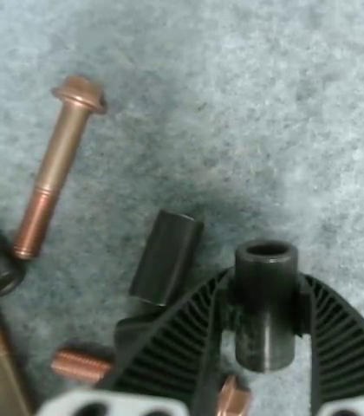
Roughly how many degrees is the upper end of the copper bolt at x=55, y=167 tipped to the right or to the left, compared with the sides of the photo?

Right by 19 deg.

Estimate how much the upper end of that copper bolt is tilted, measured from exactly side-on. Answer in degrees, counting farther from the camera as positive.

2

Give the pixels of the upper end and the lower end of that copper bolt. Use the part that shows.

x=86, y=79 and x=23, y=259

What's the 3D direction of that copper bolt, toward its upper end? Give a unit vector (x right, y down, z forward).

(0.29, -0.96, 0.02)

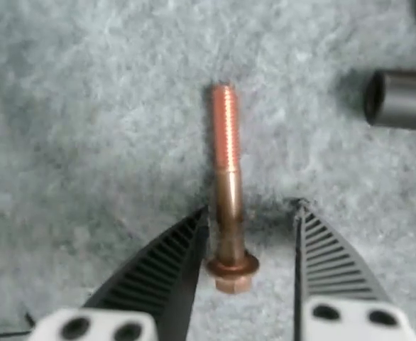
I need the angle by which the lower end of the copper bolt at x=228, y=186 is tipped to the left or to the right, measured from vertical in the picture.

Right by 3 deg.

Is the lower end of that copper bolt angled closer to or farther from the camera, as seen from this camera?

Farther.

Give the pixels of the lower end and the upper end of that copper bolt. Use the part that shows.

x=234, y=293 and x=222, y=84

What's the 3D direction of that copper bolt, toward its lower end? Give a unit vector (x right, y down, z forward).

(0.06, 0.99, 0.12)

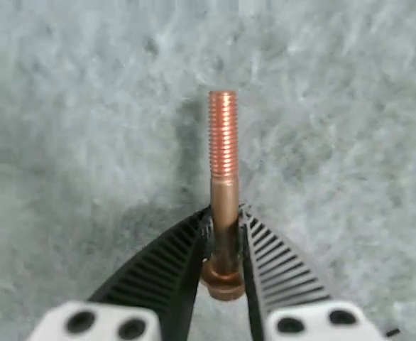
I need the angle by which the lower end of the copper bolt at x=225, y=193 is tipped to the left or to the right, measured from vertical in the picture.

Right by 1 deg.

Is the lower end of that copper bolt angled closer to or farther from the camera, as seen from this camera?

Farther.

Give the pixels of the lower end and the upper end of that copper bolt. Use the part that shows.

x=227, y=300 and x=222, y=91

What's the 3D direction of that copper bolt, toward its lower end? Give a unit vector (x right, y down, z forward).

(0.04, 0.96, 0.29)

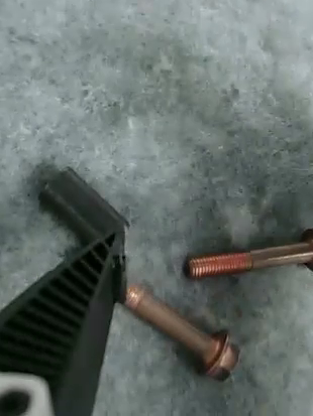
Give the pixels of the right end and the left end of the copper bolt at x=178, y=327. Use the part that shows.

x=235, y=365 and x=124, y=292

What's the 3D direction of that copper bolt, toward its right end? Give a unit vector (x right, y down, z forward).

(0.84, 0.54, 0.02)

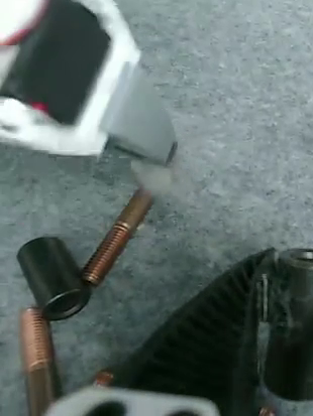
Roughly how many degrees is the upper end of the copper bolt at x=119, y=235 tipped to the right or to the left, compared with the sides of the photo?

Right by 34 deg.

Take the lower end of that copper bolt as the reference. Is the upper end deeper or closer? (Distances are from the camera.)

Deeper.

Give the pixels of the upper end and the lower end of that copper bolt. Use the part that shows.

x=148, y=192 and x=87, y=282

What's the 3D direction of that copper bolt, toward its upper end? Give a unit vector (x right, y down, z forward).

(0.45, -0.77, 0.46)

